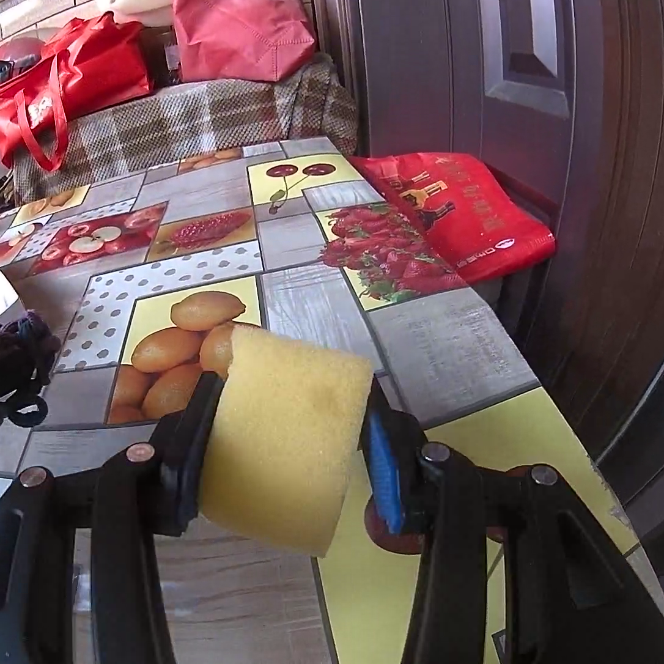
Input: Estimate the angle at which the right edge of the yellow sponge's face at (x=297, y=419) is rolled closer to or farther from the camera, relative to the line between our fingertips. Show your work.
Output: Normal (right, down, forward): [0.03, -0.50, -0.87]
Line between the fingertips: [0.99, 0.00, 0.12]
Result: Closer by 4°.
